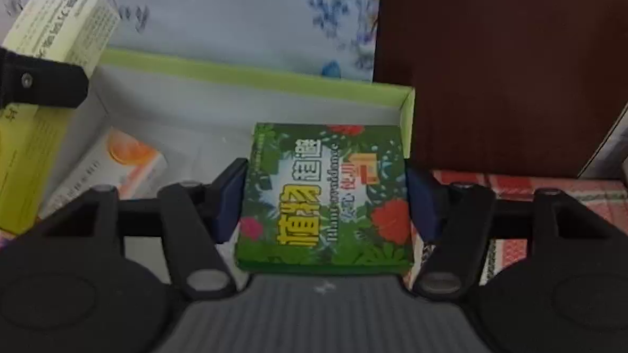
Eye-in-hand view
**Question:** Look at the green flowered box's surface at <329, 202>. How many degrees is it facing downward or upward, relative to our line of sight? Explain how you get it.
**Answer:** Normal (right, down, forward): x=-0.02, y=-0.45, z=-0.89
Result: upward by 23°

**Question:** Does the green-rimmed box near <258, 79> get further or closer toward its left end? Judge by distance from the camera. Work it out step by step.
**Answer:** Ends: left <101, 56>; right <417, 99>
Axis, right to left (right, down, forward): x=-0.98, y=-0.16, z=0.11
Result: further

